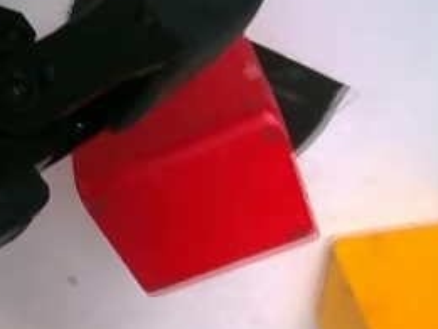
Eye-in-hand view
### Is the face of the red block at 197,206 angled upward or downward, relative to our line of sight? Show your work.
Normal (right, down, forward): [0.20, 0.65, -0.74]
Result: Downward.

